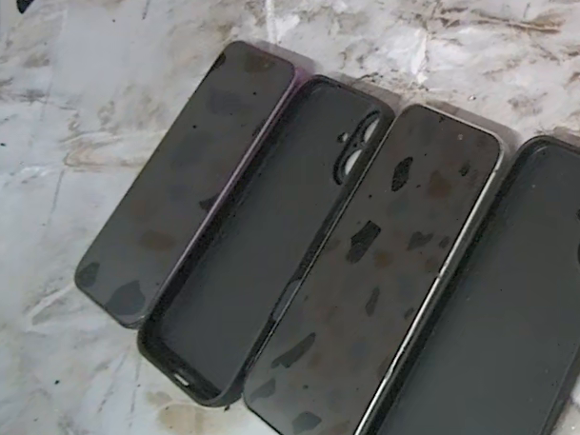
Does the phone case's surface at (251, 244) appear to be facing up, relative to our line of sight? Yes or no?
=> yes
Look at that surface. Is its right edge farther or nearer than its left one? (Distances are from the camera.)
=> nearer
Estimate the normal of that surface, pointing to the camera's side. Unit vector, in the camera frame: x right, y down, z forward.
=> x=-0.71, y=-0.31, z=-0.63
